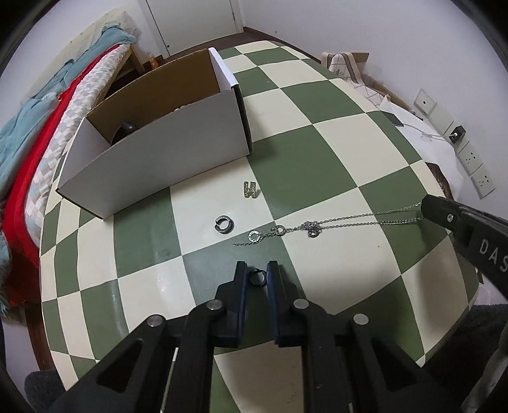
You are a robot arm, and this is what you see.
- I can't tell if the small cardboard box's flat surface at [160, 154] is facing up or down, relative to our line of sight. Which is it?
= Down
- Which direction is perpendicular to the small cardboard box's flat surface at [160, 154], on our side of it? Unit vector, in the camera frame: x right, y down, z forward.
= (0.32, 0.84, -0.43)
